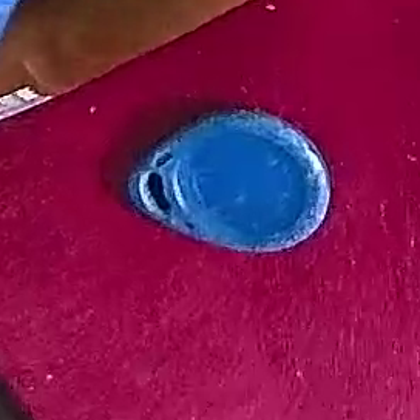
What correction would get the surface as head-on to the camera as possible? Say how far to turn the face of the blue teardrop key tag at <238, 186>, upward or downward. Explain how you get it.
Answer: Normal (right, down, forward): (-0.19, 0.42, -0.88)
Result: Turn it up by 24°
